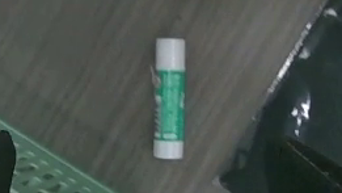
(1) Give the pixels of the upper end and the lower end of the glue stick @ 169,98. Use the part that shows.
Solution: 170,38 and 168,159
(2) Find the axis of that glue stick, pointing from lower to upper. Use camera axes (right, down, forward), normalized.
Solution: (0.02, -1.00, -0.01)
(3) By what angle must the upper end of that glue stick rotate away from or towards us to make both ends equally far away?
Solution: turn it 1 degree away from us
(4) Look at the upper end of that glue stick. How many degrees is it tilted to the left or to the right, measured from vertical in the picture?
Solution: 1 degree to the right
